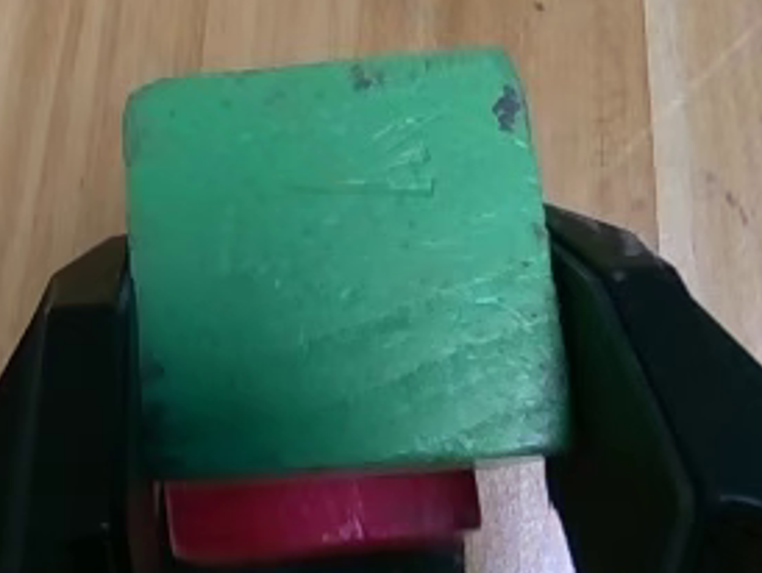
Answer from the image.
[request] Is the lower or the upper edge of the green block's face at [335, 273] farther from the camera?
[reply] Upper
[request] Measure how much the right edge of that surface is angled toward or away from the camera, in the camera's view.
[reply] 2 deg away
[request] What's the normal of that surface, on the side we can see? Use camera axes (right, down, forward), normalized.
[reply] (0.07, -0.19, -0.98)
